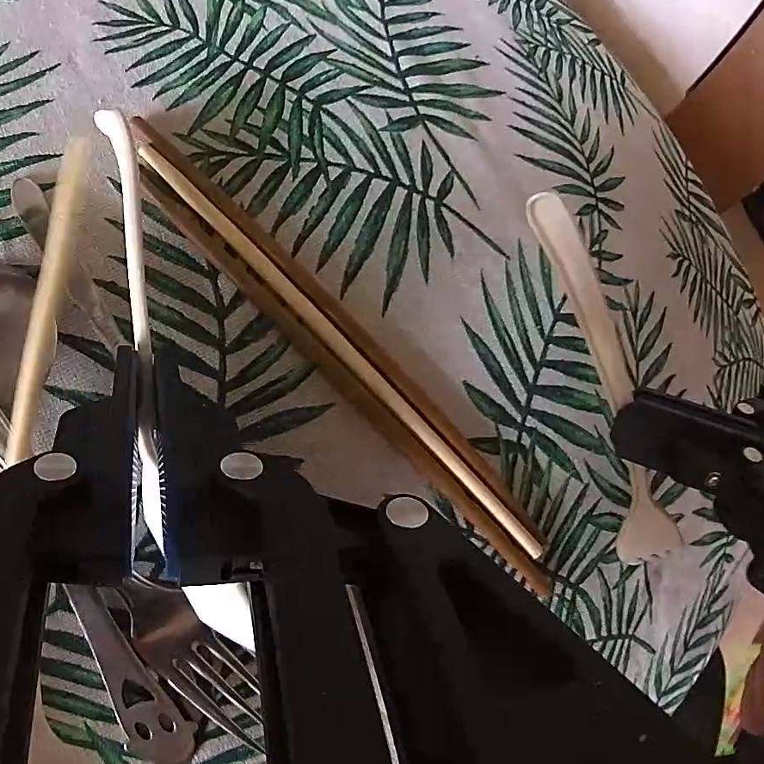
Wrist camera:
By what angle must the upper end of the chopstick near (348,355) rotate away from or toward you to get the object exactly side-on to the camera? turn it away from me by 10 degrees
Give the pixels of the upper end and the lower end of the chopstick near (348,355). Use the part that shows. (121,132) and (557,582)
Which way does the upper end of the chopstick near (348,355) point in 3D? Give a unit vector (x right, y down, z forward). (-0.69, -0.70, -0.20)
